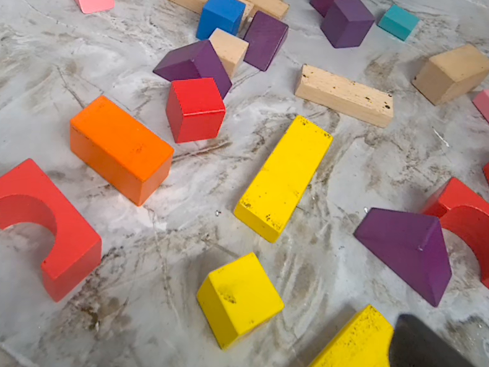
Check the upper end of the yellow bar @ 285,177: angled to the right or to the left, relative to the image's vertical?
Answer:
to the right
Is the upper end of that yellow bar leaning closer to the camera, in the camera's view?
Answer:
no
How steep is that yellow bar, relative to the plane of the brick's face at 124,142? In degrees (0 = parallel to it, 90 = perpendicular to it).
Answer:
6°
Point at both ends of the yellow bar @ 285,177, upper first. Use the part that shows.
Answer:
315,124 and 255,231
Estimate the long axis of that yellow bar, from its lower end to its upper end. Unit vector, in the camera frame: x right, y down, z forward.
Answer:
[0.46, -0.66, 0.60]
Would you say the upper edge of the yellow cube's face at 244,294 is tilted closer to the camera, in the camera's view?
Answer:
no
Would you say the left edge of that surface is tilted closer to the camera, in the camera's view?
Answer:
yes
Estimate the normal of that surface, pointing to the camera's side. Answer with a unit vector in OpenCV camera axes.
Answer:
[0.32, -0.48, -0.82]
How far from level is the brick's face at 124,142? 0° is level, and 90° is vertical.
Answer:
5°
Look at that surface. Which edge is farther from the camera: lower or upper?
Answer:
the upper edge
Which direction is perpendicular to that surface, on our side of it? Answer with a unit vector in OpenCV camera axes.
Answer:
[0.25, -0.46, -0.86]
